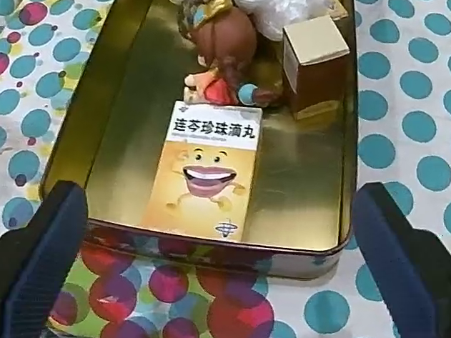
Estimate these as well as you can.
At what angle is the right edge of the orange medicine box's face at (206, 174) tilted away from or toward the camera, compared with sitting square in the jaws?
Toward by 7 deg.
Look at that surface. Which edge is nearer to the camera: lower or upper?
Lower.
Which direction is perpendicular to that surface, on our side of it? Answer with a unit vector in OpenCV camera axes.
x=-0.09, y=-0.43, z=-0.90
